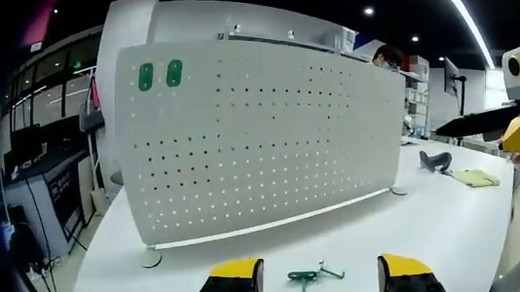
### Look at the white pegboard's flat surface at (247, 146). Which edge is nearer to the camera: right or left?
left

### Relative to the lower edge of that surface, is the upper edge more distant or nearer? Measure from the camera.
nearer

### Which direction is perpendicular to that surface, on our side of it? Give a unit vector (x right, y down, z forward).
(0.31, 0.18, -0.93)

